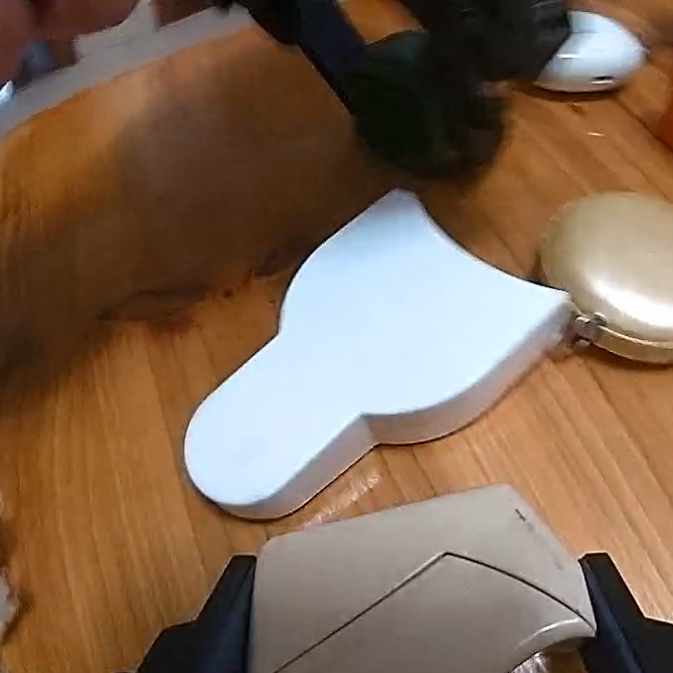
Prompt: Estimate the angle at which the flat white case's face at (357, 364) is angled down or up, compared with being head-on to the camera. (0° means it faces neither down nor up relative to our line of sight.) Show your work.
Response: Normal (right, down, forward): (-0.23, -0.49, -0.84)
Result: up by 28 degrees

